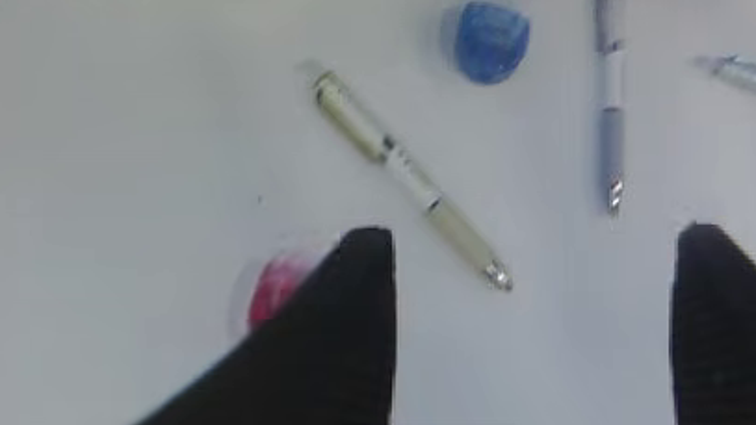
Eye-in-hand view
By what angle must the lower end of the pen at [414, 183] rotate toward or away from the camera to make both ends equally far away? Turn it away from the camera by 4 degrees.
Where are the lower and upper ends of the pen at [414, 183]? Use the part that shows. [511, 288] and [317, 79]
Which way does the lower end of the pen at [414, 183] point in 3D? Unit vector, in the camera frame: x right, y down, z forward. x=0.68, y=0.73, z=-0.07
